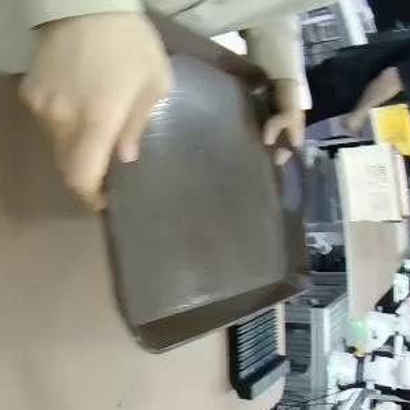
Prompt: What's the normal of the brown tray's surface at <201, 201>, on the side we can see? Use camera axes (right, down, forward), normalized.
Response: [0.83, -0.17, -0.53]

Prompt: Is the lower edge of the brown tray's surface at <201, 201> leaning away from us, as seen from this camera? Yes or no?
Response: no

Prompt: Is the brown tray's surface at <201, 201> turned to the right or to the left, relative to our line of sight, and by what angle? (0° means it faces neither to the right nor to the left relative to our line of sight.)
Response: to the right by 57 degrees

